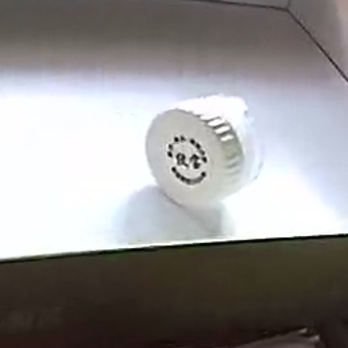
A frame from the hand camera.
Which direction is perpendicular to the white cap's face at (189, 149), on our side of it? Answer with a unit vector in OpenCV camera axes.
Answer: x=-0.55, y=0.27, z=-0.79
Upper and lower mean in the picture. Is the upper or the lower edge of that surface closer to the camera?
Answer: The upper edge.
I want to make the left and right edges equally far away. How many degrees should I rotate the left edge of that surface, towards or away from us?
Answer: Turn it 33 deg towards us.
